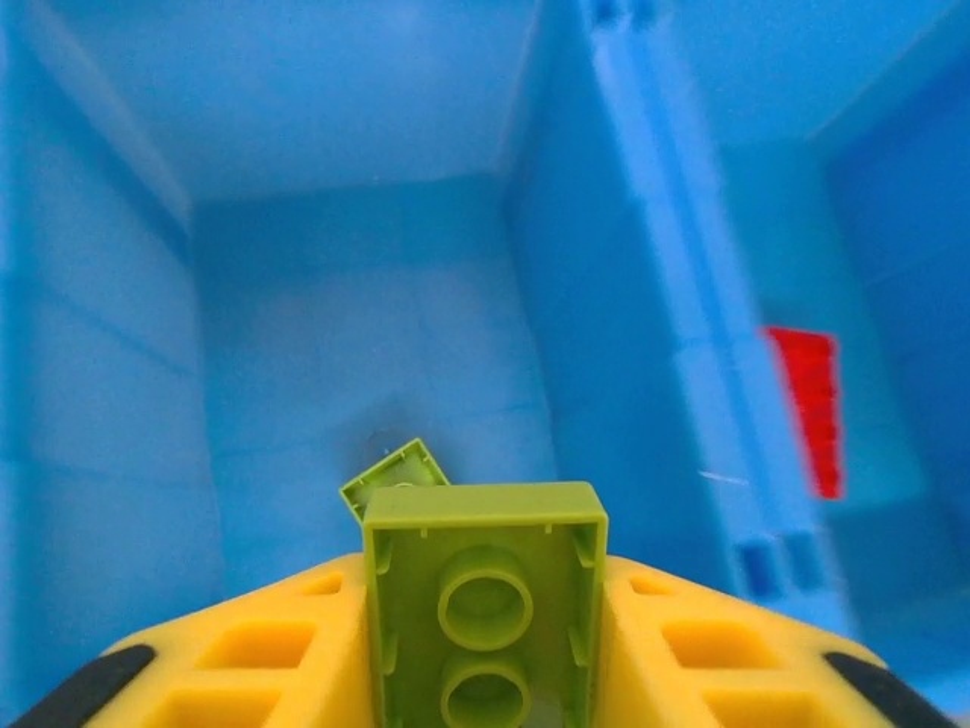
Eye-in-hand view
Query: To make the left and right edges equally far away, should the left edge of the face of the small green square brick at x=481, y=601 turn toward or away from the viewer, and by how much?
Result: Turn it 4° away from the viewer.
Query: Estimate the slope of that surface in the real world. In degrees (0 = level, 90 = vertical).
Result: 24°.
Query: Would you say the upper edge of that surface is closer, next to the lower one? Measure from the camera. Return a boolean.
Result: True
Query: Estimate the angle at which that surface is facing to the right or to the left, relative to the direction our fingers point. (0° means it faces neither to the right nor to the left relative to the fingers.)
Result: 4° right.
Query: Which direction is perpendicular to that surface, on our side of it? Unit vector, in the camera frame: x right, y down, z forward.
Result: x=0.06, y=0.18, z=-0.98
